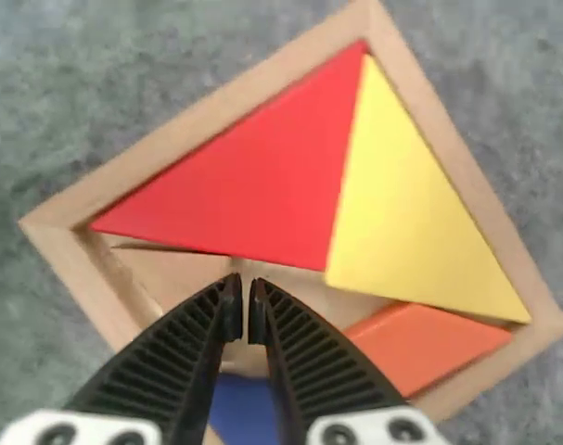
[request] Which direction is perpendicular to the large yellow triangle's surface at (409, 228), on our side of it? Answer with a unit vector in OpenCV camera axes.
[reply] x=0.15, y=0.06, z=-0.99
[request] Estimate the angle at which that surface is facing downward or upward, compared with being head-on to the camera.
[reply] down by 4 degrees
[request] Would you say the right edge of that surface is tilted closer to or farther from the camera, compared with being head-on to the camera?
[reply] farther
